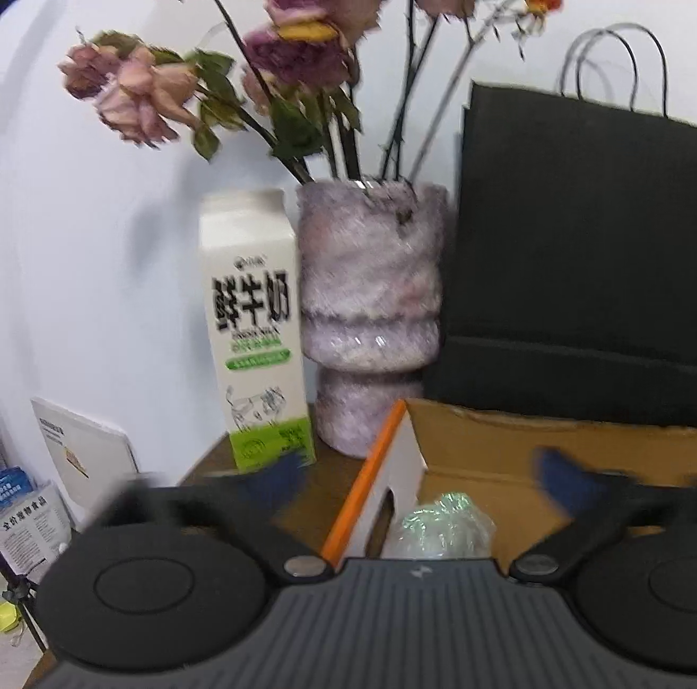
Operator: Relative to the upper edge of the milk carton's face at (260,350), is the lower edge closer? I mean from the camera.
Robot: No.
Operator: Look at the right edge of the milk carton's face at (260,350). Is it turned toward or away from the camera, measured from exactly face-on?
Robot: Away from the camera.
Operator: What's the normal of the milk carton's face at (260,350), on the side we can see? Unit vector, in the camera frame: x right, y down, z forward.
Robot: (0.34, 0.31, -0.89)
